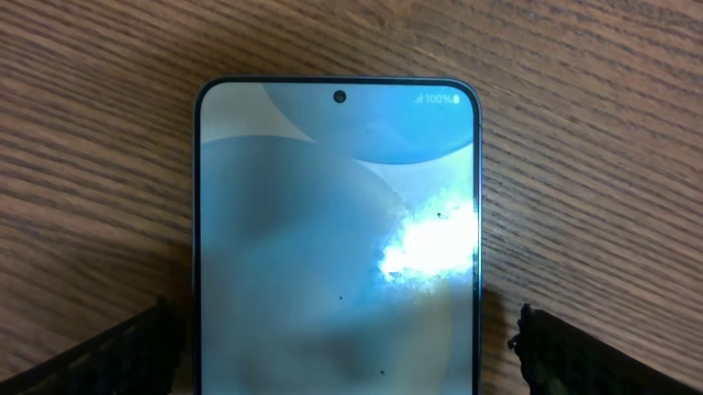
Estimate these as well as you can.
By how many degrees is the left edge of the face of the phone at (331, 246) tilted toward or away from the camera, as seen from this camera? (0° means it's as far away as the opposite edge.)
0 degrees.
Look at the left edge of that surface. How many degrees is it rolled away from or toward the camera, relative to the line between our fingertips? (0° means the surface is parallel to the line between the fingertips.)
Toward by 3 degrees.
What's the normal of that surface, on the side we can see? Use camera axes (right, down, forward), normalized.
x=0.06, y=0.00, z=-1.00
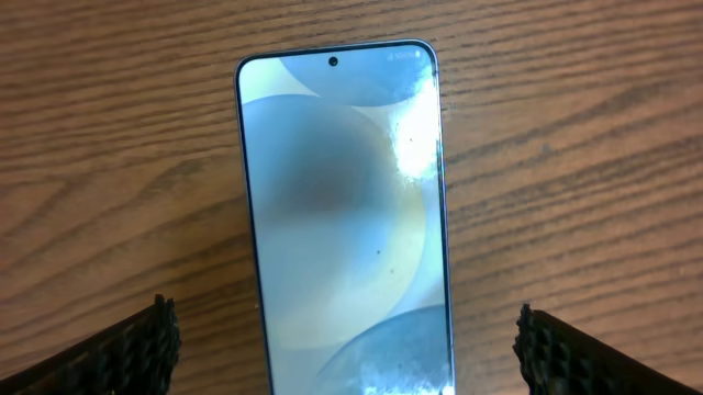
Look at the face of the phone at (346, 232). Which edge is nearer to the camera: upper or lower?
Upper.
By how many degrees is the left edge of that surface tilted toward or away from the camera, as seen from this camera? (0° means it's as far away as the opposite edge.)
Away by 2 degrees.
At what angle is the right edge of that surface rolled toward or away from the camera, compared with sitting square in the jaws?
Toward by 1 degree.
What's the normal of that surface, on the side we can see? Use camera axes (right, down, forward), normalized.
x=-0.01, y=0.09, z=-1.00
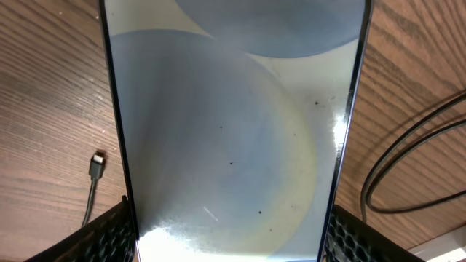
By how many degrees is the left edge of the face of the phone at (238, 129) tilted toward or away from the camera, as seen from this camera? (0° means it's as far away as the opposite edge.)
Toward by 1 degree.
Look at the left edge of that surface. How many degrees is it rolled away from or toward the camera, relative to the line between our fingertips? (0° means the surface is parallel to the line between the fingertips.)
0 degrees.
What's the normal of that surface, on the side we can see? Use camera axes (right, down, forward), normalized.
x=0.00, y=0.37, z=-0.93
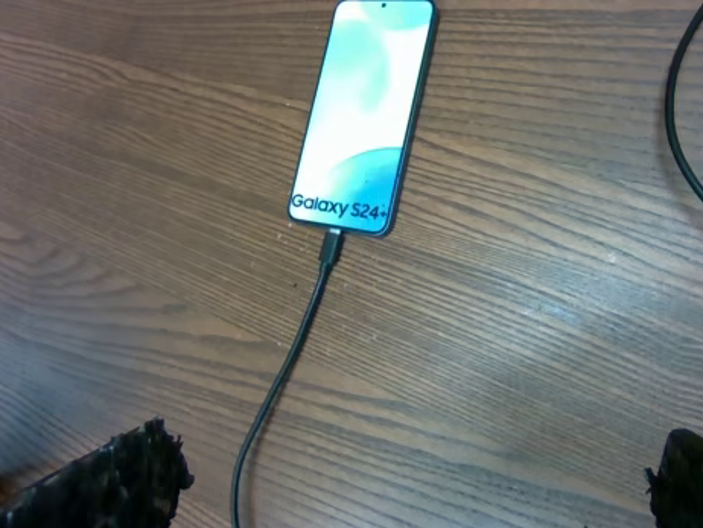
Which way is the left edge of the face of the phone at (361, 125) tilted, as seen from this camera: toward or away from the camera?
Away.
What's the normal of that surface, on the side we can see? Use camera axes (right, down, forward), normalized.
x=-0.45, y=-0.13, z=-0.89
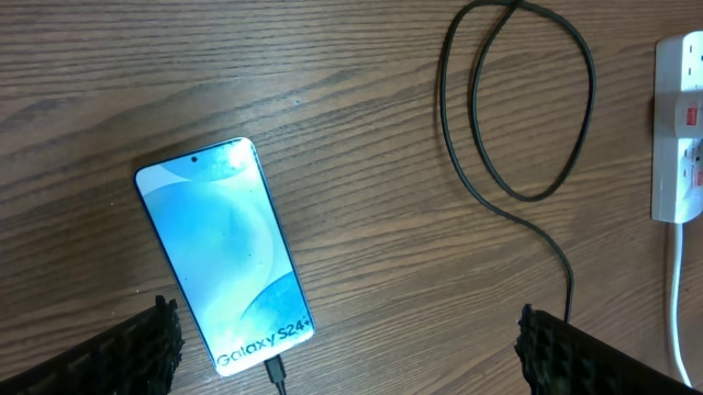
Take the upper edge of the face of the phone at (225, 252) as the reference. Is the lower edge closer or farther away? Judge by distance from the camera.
Farther away.
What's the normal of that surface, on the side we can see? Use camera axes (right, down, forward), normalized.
x=0.35, y=0.17, z=-0.92
